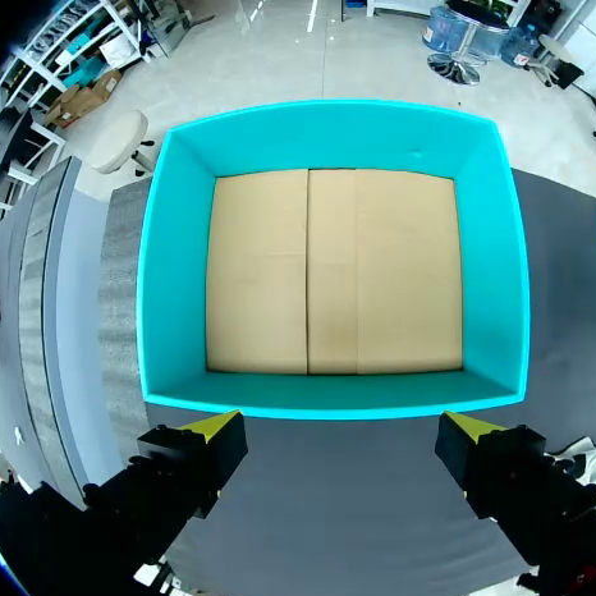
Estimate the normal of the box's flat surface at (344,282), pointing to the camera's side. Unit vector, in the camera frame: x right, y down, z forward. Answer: x=-0.15, y=-0.06, z=-0.99
